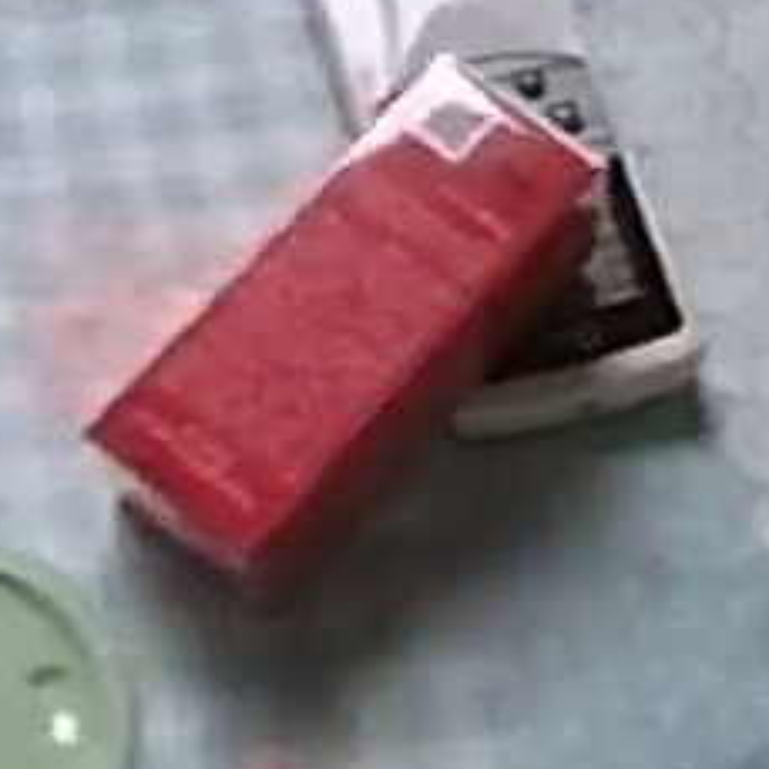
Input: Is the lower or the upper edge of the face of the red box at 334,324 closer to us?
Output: lower
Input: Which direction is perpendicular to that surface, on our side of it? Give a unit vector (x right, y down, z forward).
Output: x=-0.04, y=-0.35, z=-0.94
